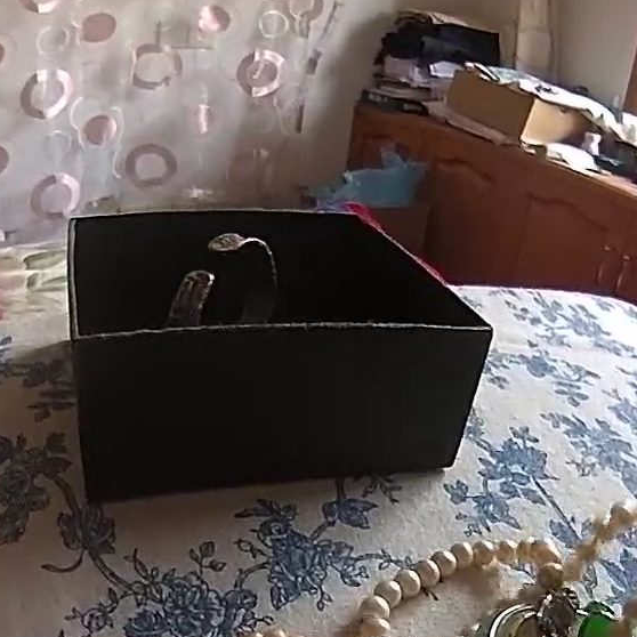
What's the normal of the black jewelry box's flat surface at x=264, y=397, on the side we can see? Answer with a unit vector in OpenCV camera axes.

x=0.30, y=0.43, z=-0.85

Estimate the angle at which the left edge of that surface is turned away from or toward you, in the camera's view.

toward me by 17 deg

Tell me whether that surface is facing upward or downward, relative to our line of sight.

downward

